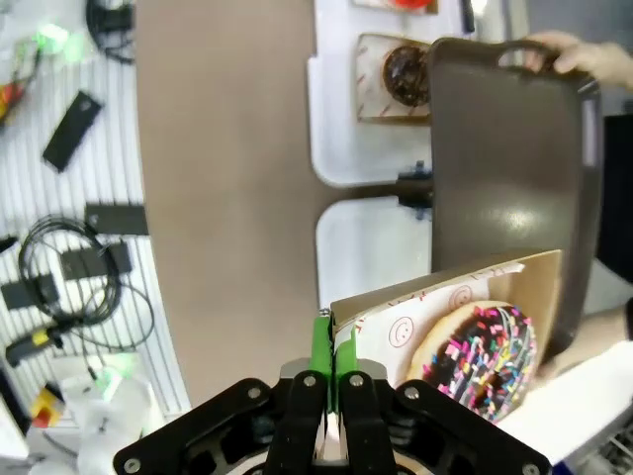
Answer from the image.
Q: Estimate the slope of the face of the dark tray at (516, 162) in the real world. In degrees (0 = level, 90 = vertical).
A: 2 deg
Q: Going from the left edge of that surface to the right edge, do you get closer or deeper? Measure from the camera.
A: deeper
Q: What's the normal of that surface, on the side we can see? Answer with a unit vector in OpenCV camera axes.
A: x=0.24, y=0.22, z=-0.94
